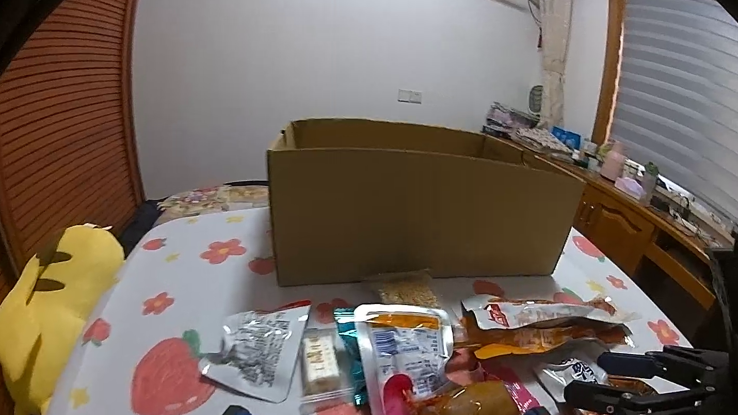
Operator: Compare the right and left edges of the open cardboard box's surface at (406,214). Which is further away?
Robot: the right edge
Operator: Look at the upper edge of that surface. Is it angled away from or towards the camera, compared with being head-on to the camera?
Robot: towards the camera
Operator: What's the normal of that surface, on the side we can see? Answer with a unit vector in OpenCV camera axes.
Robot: [0.17, 0.41, -0.90]
